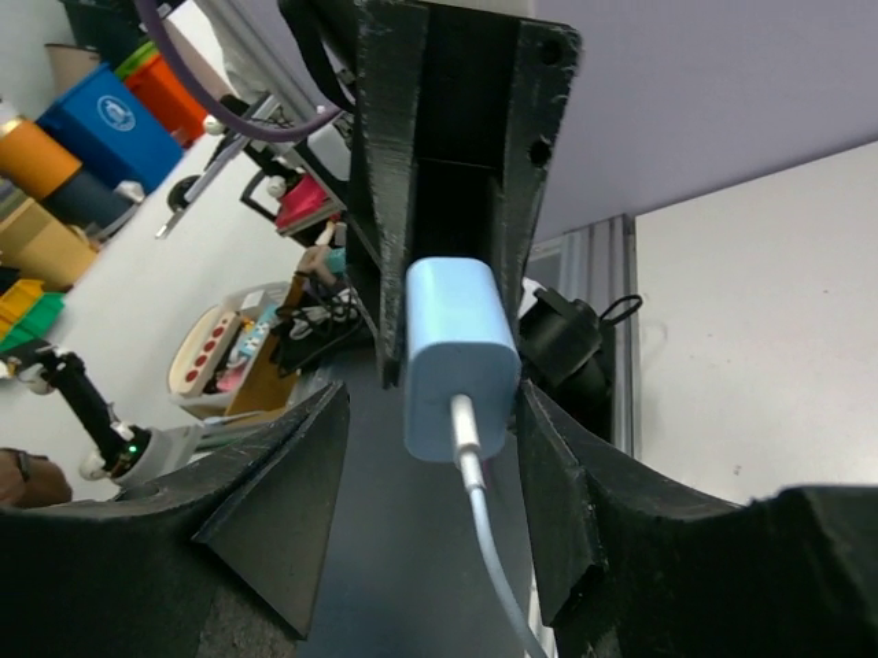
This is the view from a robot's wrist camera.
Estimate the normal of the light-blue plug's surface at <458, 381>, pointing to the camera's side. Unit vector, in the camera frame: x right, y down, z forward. x=0.04, y=0.55, z=-0.84
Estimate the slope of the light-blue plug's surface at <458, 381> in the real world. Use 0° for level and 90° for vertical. 82 deg
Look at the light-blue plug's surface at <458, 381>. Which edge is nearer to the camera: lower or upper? upper
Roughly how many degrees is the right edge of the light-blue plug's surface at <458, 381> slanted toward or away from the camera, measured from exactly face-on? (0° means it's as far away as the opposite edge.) away by 5 deg
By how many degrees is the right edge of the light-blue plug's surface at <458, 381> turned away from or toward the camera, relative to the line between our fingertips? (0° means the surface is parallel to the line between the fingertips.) away by 4 deg
